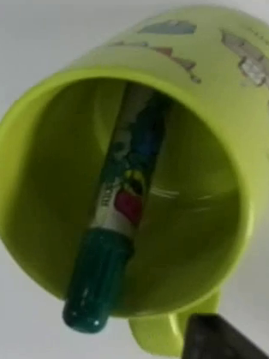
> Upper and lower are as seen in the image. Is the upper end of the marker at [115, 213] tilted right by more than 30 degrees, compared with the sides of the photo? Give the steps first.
Ends: upper [154, 88]; lower [79, 331]
Result: No.
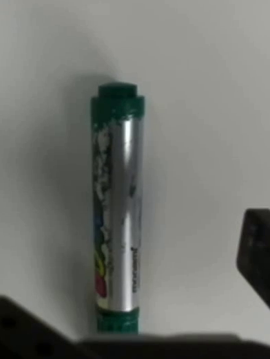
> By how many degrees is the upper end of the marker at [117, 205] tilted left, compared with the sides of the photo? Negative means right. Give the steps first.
Ends: upper [116, 82]; lower [119, 333]
Result: 1
